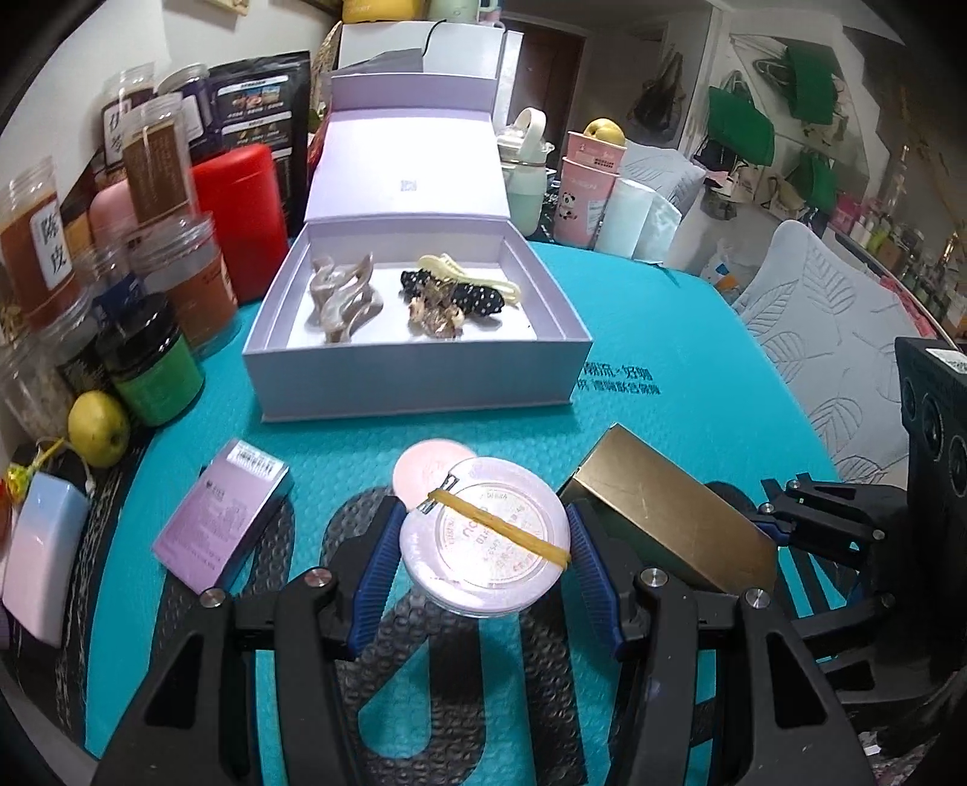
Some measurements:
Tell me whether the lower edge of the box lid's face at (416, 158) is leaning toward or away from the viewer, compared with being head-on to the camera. Toward
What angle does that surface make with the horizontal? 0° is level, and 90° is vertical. 31°
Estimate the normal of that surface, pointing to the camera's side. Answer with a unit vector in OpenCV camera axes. [0.21, -0.22, -0.95]
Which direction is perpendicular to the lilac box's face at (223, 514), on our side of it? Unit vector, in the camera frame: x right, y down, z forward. [0.16, -0.70, -0.70]
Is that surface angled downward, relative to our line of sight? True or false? False
